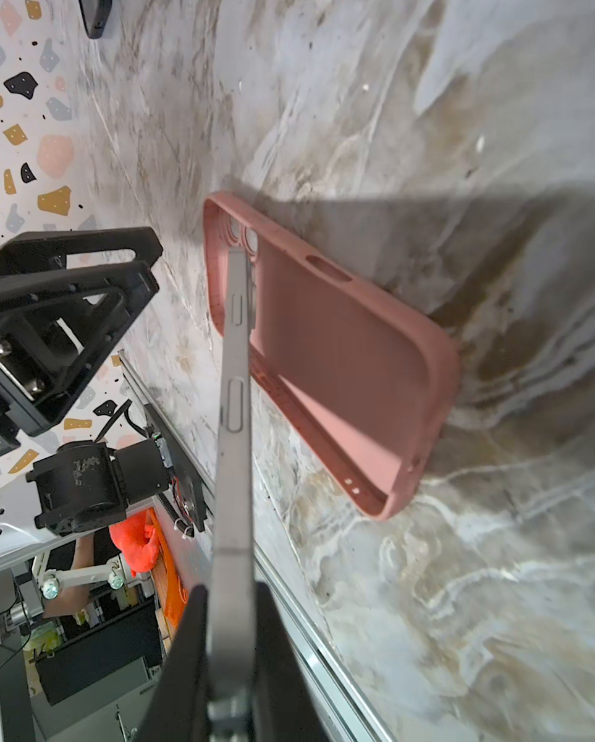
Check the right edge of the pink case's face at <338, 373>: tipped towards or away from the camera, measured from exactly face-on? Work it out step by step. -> Normal (right, down, forward): (-0.83, 0.30, -0.47)
Result: Towards
